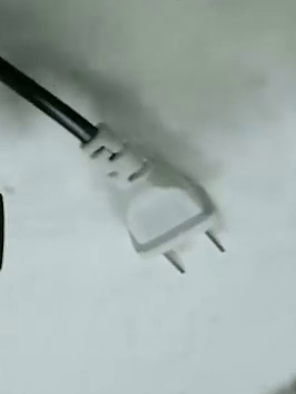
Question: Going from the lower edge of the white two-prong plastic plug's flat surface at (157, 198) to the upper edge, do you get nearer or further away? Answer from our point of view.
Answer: Nearer

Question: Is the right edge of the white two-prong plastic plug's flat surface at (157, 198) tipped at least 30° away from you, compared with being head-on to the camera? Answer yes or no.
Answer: No

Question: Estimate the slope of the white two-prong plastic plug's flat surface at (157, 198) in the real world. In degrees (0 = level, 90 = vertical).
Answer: 0°

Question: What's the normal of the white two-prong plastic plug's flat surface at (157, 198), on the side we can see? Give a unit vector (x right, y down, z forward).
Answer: x=0.20, y=0.56, z=-0.80

